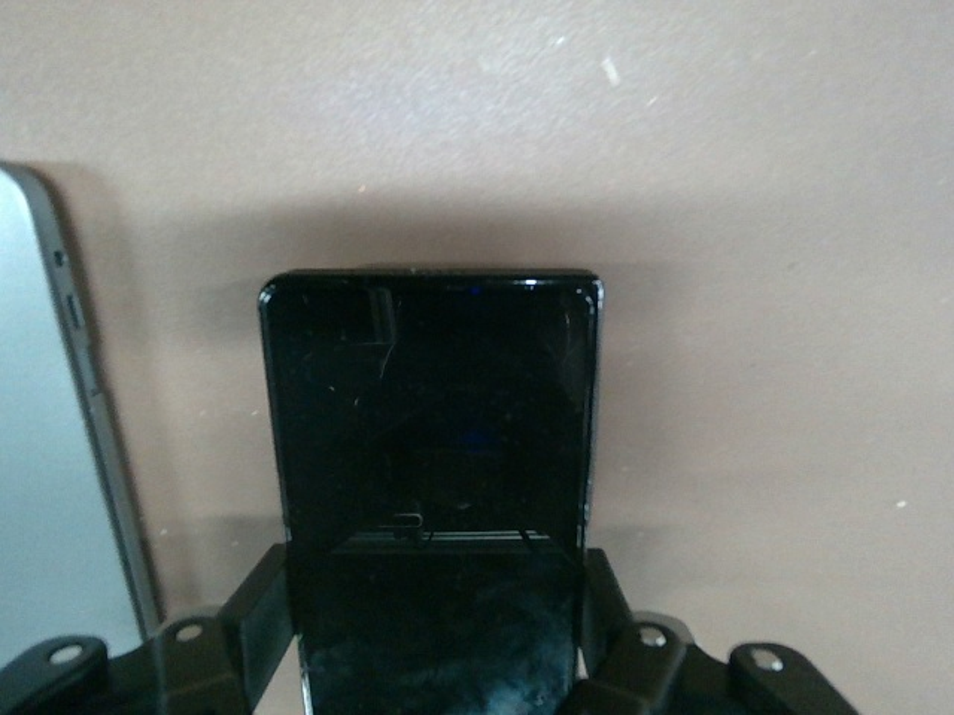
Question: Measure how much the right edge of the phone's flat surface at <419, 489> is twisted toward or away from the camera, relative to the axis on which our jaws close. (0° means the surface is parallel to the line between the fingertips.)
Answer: 2 deg toward the camera

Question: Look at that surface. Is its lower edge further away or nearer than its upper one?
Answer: Further away

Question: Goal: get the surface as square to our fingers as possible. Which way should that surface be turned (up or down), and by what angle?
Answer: Turn it 7 deg up

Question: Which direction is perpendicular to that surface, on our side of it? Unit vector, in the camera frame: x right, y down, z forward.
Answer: (-0.03, 0.24, -0.97)

